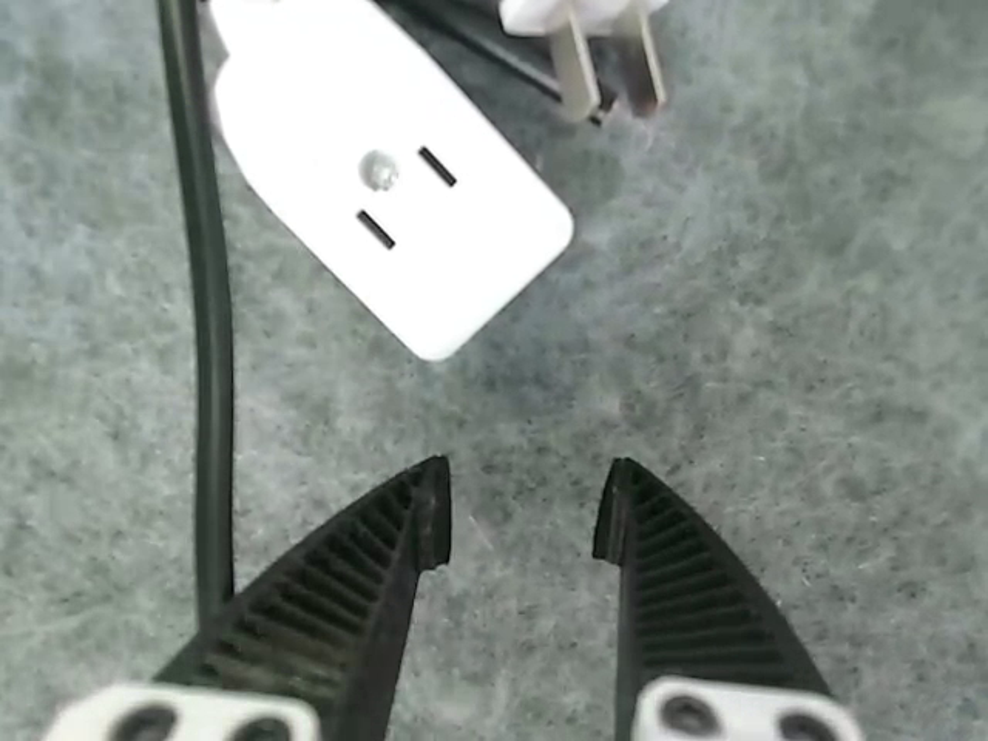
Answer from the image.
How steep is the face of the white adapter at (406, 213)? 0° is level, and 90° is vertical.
3 degrees
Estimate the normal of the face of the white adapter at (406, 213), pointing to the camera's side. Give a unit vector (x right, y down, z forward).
(0.01, 0.22, -0.97)
